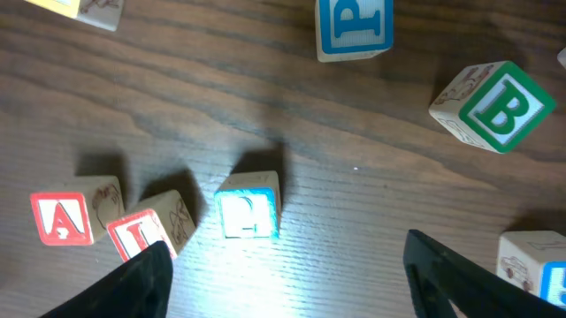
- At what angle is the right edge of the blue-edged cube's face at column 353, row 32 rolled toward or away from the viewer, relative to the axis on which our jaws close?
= 5 degrees toward
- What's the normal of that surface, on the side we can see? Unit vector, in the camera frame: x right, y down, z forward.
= x=-0.08, y=0.23, z=-0.97
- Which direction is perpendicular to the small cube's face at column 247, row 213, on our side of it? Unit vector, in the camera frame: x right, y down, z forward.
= x=-0.05, y=0.20, z=-0.98
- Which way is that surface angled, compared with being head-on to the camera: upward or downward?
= down
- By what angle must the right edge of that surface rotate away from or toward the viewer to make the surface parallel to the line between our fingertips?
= turn it 3 degrees away from the viewer
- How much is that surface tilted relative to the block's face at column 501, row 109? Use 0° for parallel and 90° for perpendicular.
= 1 degree
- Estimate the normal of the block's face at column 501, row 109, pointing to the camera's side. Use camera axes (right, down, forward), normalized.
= x=-0.07, y=0.21, z=-0.98
